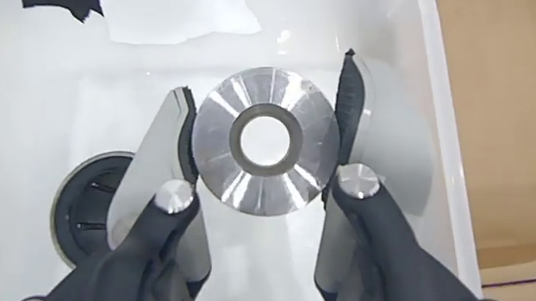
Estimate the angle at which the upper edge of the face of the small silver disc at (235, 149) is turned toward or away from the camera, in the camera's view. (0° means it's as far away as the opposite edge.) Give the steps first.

Normal (right, down, forward): x=0.05, y=-0.09, z=-0.99
Result: 6° away.

